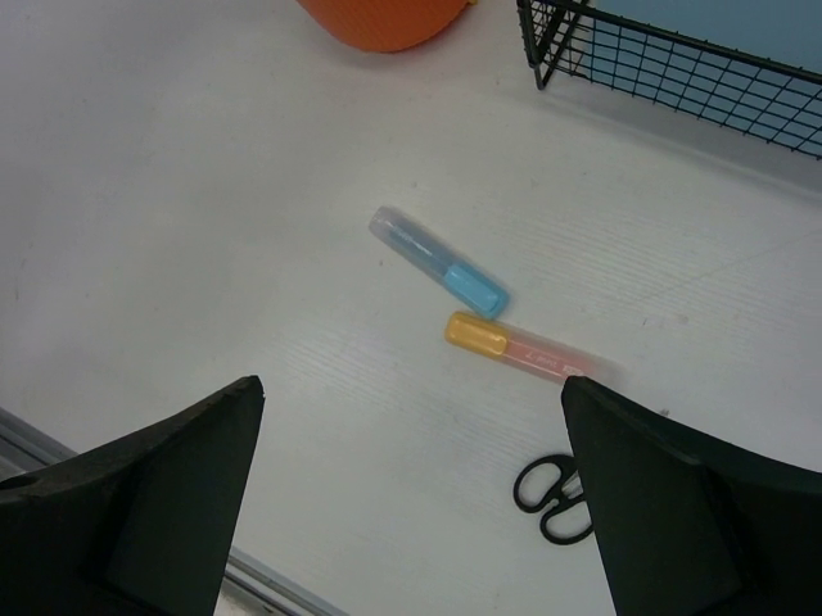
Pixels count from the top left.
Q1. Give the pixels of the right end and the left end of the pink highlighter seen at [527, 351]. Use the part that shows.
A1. [613, 378] and [446, 327]

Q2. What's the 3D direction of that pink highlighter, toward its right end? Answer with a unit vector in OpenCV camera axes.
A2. (0.94, 0.28, -0.19)

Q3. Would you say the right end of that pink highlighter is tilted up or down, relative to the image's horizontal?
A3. Down.

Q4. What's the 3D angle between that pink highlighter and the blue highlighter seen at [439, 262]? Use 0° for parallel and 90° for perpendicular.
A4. 26°.

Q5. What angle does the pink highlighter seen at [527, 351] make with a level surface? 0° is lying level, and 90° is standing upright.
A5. 7°.

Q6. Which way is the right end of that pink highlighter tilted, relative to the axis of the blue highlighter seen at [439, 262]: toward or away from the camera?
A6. Away from the camera.

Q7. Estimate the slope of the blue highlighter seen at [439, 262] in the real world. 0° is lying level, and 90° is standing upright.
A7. 10°.

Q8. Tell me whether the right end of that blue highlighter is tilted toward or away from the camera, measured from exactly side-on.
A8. Toward the camera.

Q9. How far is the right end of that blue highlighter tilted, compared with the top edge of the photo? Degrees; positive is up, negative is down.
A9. -37

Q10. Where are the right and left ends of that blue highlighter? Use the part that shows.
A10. [502, 310] and [375, 214]

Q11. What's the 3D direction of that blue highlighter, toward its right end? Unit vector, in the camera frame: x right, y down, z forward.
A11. (0.69, 0.58, -0.44)

